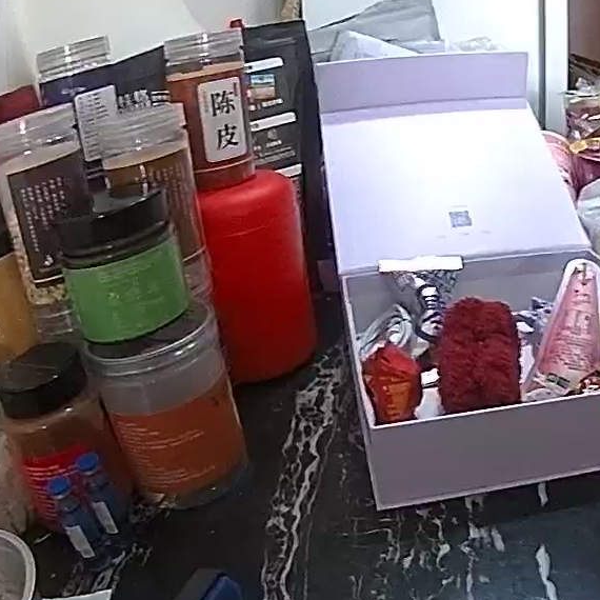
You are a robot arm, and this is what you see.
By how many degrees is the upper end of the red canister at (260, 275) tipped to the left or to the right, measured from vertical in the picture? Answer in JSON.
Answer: {"direction": "left", "degrees": 8}
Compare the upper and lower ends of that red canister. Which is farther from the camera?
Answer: lower
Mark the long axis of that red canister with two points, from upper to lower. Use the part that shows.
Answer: (247, 172) and (277, 378)
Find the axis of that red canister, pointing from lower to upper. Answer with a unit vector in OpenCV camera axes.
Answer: x=-0.13, y=-0.93, z=-0.35
